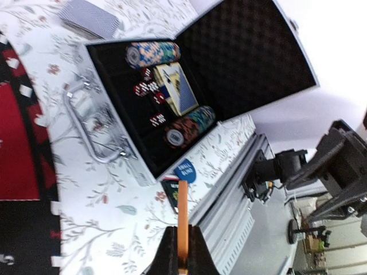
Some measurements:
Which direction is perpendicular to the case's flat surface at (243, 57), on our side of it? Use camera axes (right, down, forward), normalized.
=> x=-0.60, y=0.41, z=-0.69
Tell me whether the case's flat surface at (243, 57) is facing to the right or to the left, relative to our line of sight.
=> To the left
